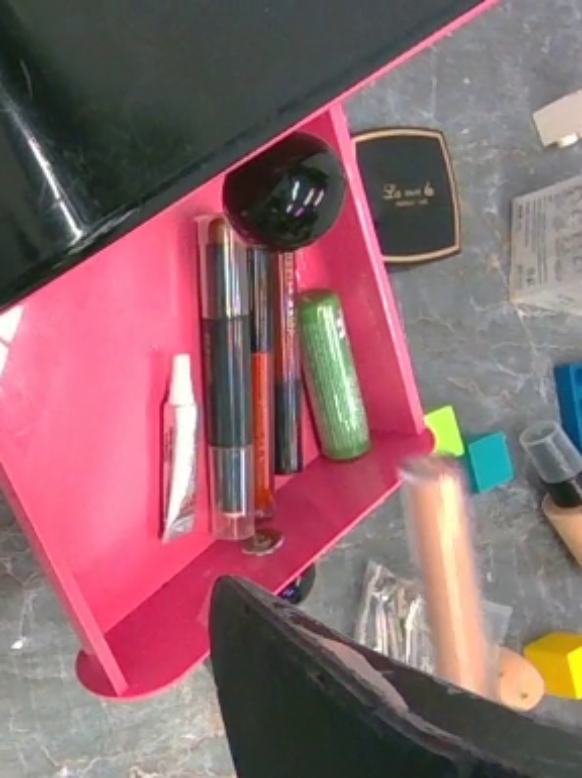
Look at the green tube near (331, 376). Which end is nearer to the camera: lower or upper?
Upper
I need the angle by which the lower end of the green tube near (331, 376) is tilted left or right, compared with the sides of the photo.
11 deg right
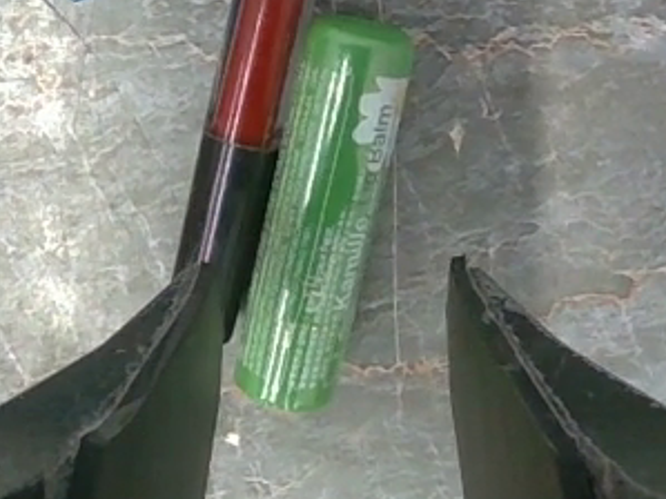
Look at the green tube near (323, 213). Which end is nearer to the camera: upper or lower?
Upper
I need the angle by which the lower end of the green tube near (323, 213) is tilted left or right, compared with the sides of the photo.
13 deg left
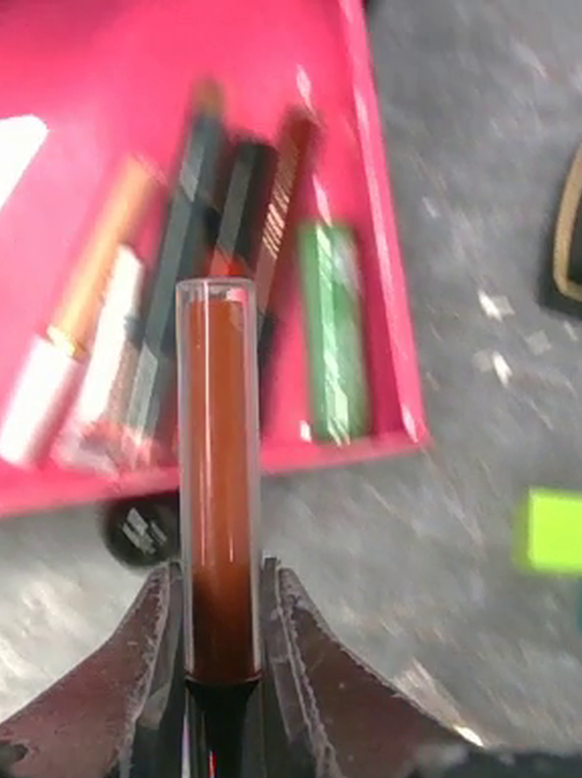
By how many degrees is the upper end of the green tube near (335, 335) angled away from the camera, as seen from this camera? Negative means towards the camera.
6
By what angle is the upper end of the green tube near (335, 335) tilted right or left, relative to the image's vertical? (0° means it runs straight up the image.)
5 deg left
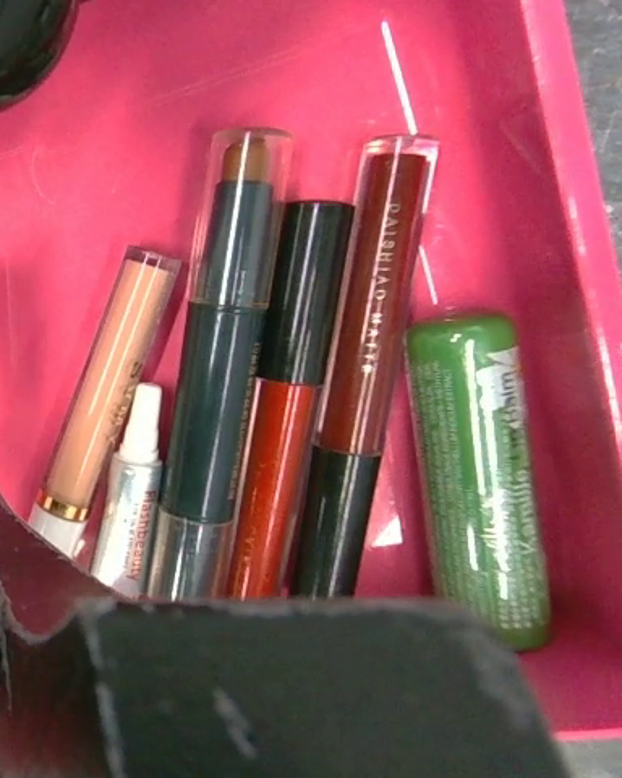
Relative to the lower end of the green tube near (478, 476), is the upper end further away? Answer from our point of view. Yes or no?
No
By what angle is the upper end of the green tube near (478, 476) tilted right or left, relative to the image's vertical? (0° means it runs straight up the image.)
6 deg left
